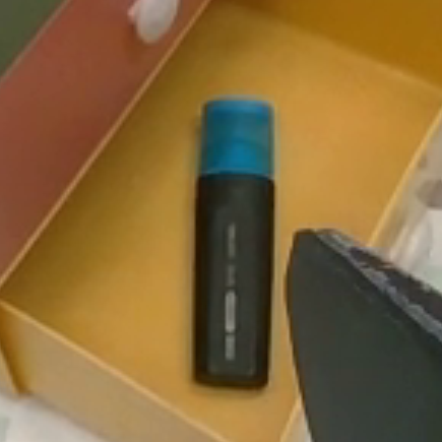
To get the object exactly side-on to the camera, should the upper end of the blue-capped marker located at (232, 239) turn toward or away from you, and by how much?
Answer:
turn it toward me by 26 degrees
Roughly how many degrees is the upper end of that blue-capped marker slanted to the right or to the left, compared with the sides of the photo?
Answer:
to the right by 2 degrees
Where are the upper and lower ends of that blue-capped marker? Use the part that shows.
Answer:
(235, 96) and (228, 387)
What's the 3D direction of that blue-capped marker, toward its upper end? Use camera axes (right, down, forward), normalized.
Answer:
[0.04, -0.89, 0.45]
